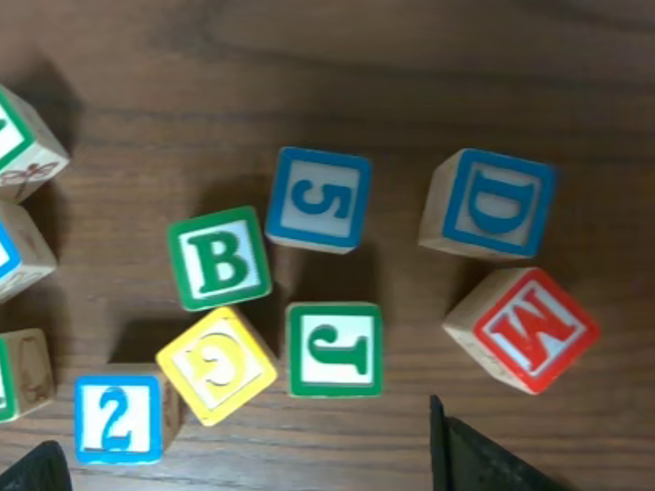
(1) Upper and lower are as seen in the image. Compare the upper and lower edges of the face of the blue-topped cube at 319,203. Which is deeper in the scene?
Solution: Upper
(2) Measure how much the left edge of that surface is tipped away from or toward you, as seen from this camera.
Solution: Toward by 4°
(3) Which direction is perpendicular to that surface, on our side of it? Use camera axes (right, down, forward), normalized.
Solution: (0.09, -0.10, -0.99)
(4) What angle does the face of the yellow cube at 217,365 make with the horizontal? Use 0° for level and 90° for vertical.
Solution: 3°
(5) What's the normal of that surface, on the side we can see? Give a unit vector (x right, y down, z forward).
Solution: (0.10, -0.03, -0.99)
